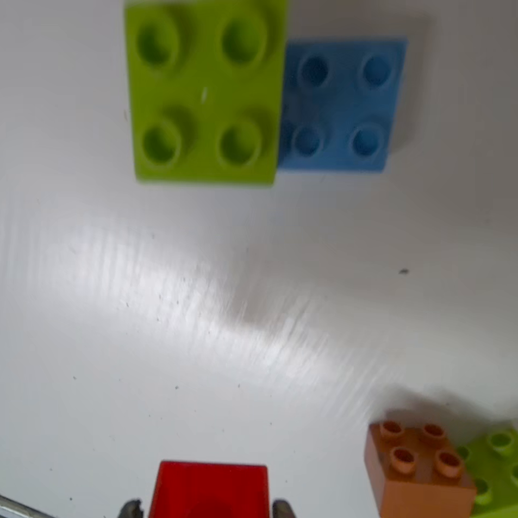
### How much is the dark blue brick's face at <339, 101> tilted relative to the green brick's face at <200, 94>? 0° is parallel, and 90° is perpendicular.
4 degrees

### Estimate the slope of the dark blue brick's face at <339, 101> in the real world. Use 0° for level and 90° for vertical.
5 degrees

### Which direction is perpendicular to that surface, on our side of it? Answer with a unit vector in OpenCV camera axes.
[0.06, 0.21, -0.98]

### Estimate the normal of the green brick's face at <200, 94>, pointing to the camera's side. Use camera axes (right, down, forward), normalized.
[0.08, 0.26, -0.96]

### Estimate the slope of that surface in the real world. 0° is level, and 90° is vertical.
4 degrees

